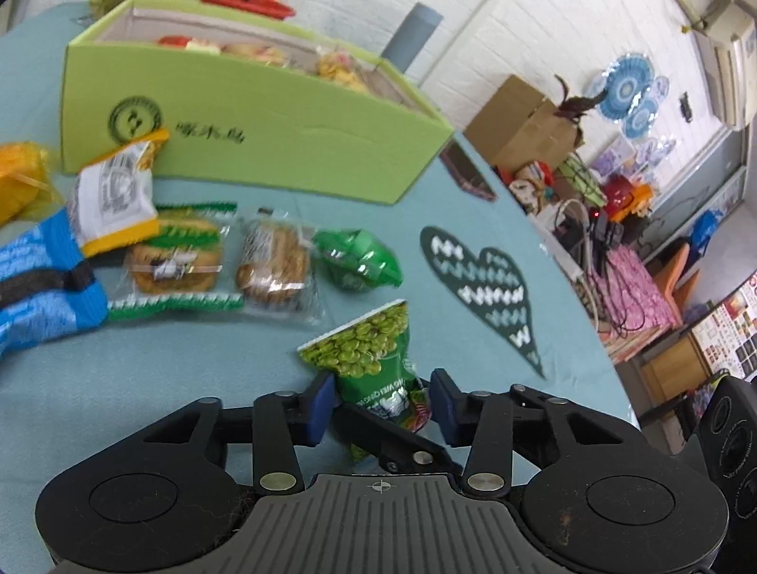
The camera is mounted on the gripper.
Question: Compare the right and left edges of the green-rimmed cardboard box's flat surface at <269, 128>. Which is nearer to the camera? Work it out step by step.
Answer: Normal (right, down, forward): [0.35, 0.82, -0.46]
Result: The left edge

